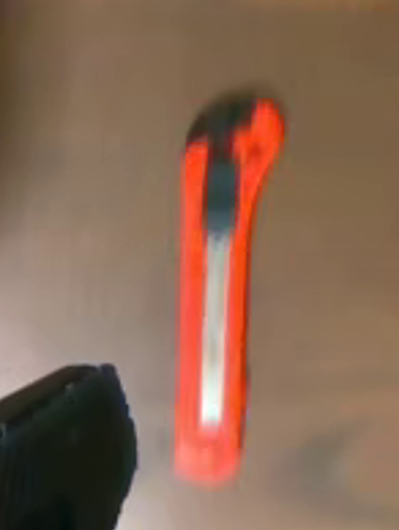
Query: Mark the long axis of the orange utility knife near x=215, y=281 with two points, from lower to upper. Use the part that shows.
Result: x=203, y=483 and x=227, y=94
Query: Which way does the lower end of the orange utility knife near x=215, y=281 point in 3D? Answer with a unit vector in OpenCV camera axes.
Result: [-0.03, 0.99, 0.13]
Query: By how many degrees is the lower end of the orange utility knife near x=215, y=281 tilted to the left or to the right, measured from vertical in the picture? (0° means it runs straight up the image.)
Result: to the left by 3°
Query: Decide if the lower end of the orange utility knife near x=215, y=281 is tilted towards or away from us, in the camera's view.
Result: away from us
